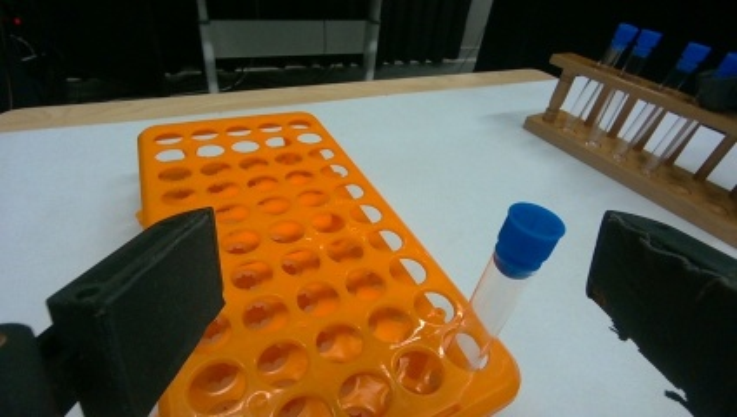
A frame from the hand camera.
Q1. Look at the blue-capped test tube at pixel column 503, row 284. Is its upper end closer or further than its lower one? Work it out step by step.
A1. Ends: upper column 544, row 208; lower column 460, row 360
Axis, lower to upper (right, down, forward): (0.12, -0.76, -0.64)
Result: Closer.

